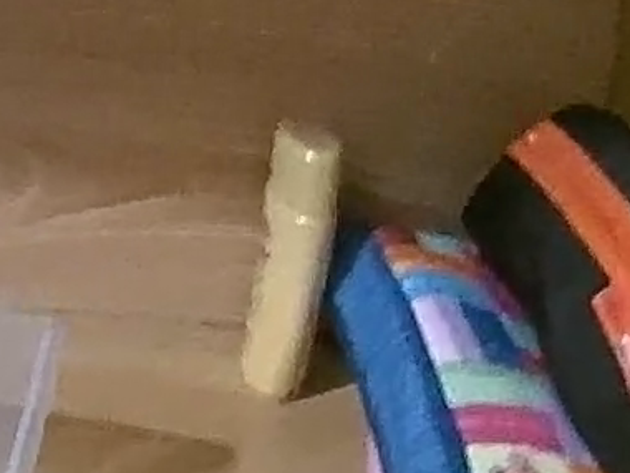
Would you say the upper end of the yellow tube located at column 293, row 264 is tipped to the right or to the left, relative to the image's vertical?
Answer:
To the right.
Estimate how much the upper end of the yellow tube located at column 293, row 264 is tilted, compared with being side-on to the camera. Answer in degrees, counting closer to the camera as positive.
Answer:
27
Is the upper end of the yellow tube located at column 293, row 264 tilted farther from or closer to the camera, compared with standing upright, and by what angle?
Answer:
Closer to the camera by 1 degree.
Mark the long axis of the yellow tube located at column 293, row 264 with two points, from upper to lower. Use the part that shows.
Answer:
column 314, row 127 and column 264, row 399
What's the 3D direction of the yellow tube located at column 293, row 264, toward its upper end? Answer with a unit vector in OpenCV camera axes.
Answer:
x=0.20, y=-0.89, z=-0.42
